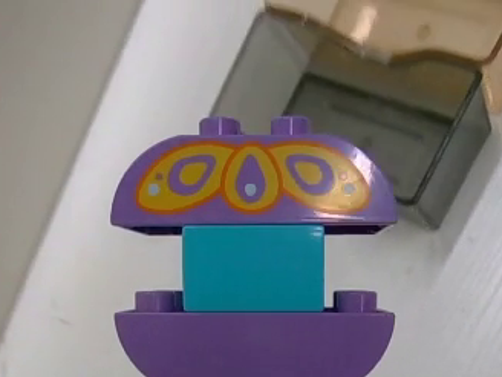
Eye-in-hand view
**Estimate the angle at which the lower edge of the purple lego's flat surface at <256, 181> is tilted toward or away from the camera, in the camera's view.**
toward by 15 deg

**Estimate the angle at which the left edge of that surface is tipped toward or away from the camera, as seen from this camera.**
away by 5 deg

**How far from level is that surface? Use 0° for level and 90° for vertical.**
26 deg

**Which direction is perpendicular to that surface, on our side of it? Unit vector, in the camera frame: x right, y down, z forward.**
(-0.09, -0.25, -0.96)

